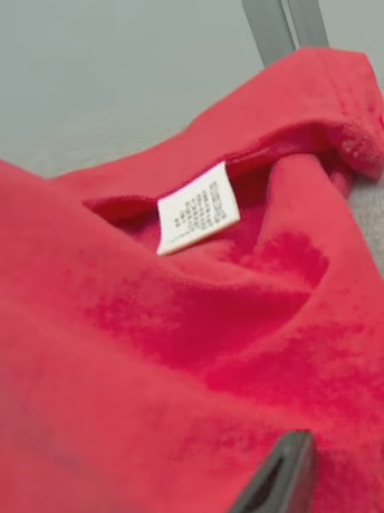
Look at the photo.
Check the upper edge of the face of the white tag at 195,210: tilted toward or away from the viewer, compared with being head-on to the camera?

away from the viewer

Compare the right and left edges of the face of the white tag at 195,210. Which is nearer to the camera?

the right edge

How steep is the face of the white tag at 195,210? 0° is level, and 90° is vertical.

13°

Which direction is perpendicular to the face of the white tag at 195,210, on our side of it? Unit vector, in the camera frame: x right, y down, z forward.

x=-0.59, y=-0.63, z=-0.50

